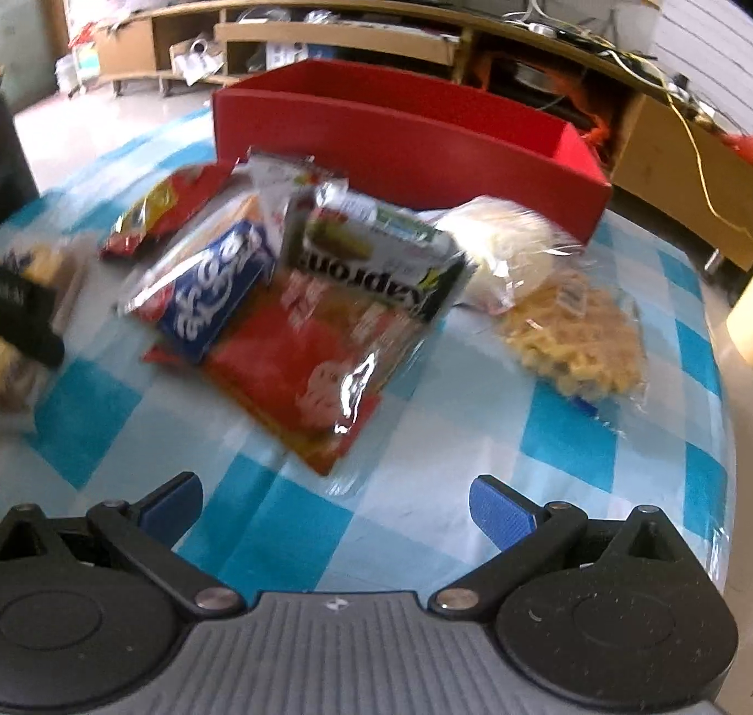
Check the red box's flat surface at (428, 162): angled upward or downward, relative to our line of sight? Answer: downward
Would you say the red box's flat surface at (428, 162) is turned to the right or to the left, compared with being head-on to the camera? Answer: to the left
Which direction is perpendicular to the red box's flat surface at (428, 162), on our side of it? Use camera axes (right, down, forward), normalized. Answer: [-0.28, 0.71, -0.64]
